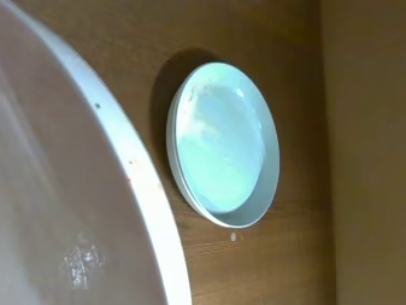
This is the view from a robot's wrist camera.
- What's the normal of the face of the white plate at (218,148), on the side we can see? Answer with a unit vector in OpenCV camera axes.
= (0.73, -0.14, -0.67)
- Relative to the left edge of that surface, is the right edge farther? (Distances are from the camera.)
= Yes.
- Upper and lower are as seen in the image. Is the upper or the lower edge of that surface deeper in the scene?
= Upper.
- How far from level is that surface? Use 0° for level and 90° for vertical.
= 2°.
